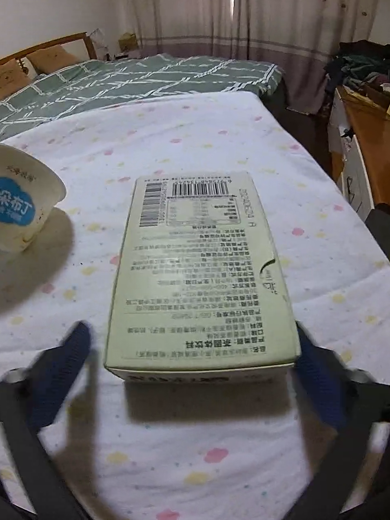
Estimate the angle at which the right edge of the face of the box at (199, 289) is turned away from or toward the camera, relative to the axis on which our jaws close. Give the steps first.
Normal (right, down, forward): x=-0.02, y=-0.59, z=-0.80
Line between the fingertips: x=1.00, y=0.00, z=0.03
Result: 3° toward the camera.
